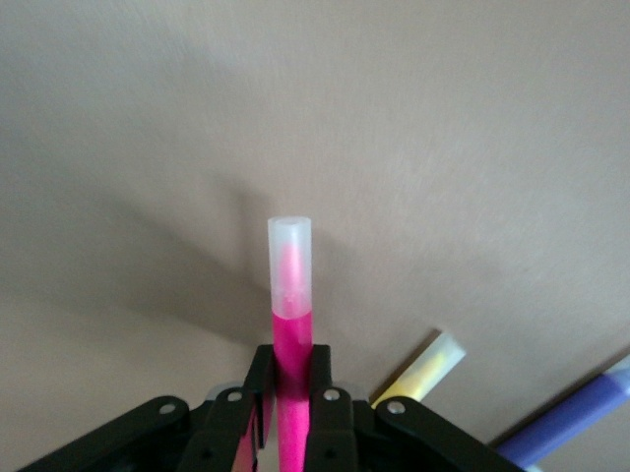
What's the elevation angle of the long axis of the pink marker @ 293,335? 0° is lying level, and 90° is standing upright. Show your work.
Ends: lower 293,471; upper 292,217
Axis, upper to lower (right, down, forward): (-0.01, 0.97, 0.26)
Up: (0.05, 0.23, -0.97)
Result: 2 degrees.
